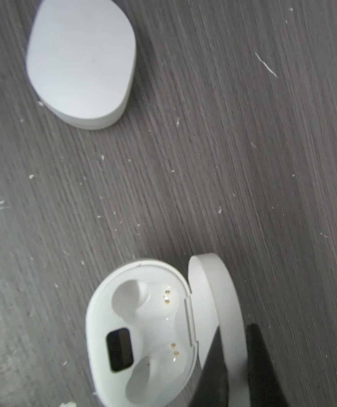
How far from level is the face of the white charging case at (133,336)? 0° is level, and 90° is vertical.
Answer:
5 degrees
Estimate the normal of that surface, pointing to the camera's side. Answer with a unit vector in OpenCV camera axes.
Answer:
[0.12, -0.12, -0.98]
